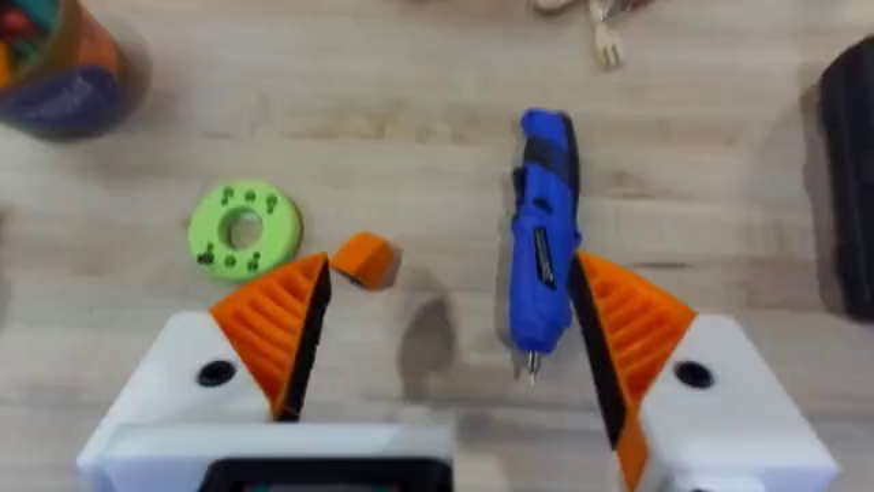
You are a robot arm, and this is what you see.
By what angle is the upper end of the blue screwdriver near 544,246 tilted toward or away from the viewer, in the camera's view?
18 deg away
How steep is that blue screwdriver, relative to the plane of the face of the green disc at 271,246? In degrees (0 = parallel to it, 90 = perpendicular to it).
3 deg
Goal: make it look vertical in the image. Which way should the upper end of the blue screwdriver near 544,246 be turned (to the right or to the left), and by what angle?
turn it 4 deg left
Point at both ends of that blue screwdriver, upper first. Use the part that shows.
554,110 and 534,383
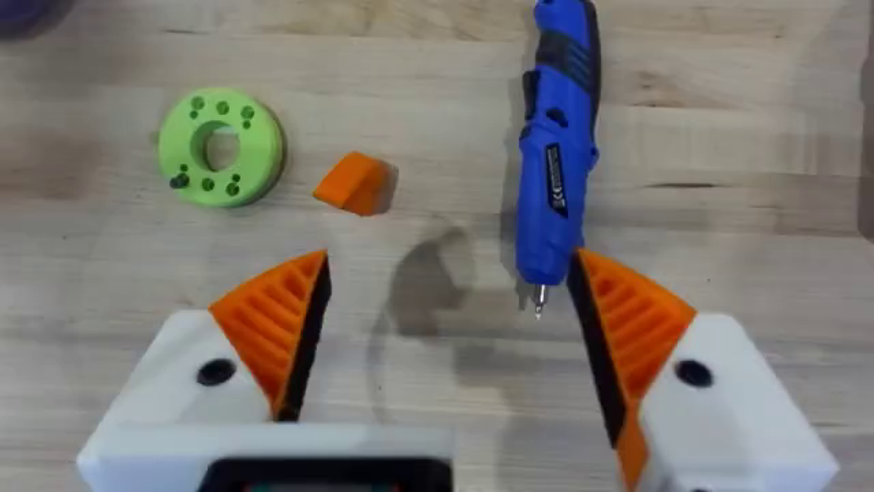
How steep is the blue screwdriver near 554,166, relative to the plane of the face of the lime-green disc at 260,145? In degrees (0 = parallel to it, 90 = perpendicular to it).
4 deg
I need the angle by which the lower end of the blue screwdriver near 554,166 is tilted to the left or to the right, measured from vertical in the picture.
6 deg left
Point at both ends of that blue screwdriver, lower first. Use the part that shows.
538,317 and 572,0
